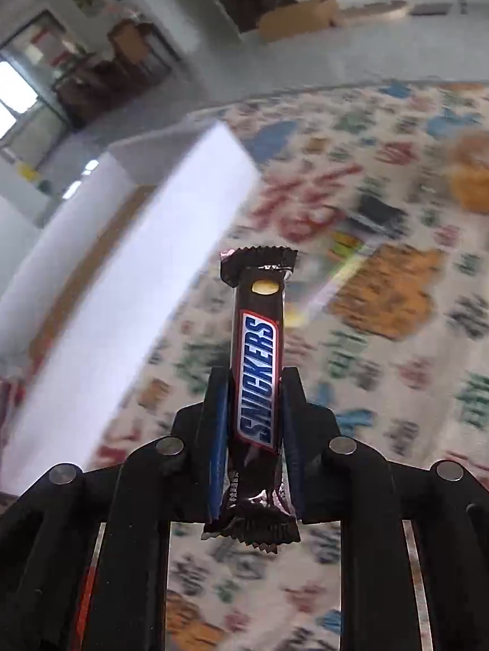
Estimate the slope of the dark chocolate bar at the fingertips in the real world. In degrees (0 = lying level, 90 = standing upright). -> 3 deg
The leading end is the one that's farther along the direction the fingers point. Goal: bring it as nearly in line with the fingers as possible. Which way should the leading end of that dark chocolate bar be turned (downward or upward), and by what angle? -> turn it downward by 44 deg
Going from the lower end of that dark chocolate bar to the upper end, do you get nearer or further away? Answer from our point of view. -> further away
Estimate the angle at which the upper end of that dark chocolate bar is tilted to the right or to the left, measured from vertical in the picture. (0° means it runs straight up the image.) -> to the right by 1 deg
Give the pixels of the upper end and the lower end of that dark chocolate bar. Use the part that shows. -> <259, 247> and <251, 551>
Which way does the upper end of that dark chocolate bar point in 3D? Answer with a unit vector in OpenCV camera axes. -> (0.04, -0.91, 0.42)
